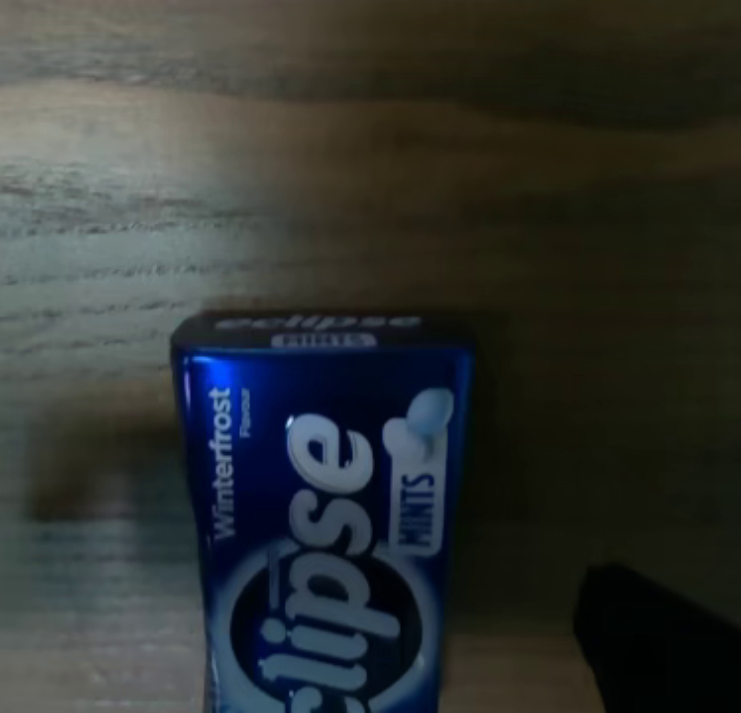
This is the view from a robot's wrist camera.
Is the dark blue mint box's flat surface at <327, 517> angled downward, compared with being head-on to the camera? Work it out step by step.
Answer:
Normal (right, down, forward): (0.12, 0.24, -0.96)
Result: yes
